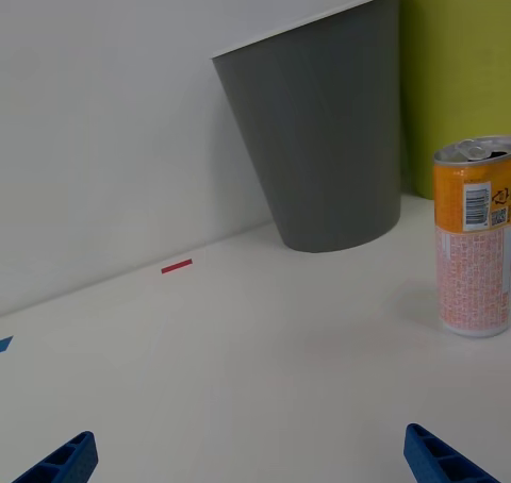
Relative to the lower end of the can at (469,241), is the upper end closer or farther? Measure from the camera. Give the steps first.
Ends: upper (466,139); lower (470,336)
Axis, lower to upper (right, down, forward): (-0.28, -0.90, -0.35)
Result: Closer.

